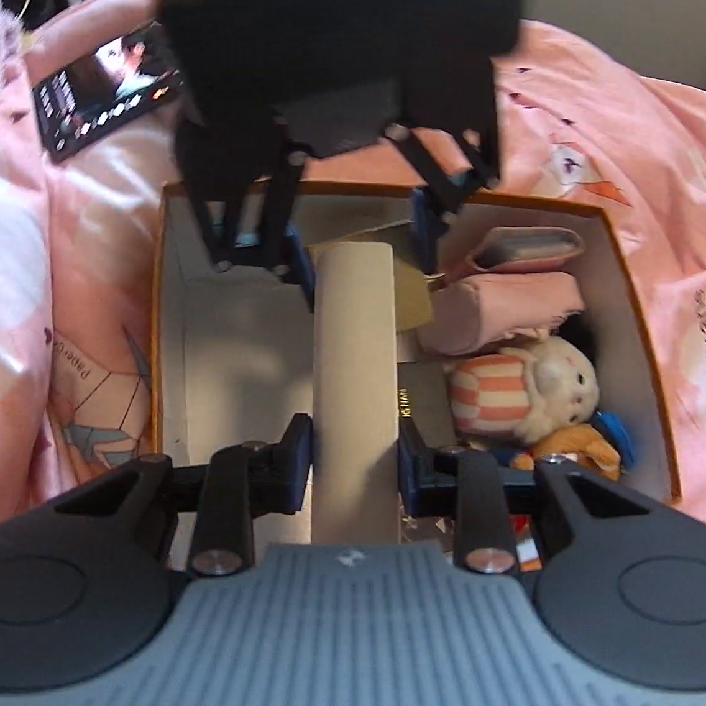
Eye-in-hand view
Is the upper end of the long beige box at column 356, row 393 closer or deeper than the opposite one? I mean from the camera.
deeper
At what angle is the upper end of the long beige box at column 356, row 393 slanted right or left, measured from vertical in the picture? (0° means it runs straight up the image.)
1 deg right
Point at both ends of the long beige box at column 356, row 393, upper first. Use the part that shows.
column 359, row 241 and column 352, row 545
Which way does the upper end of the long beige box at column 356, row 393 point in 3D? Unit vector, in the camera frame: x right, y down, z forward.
x=0.02, y=-0.94, z=0.35
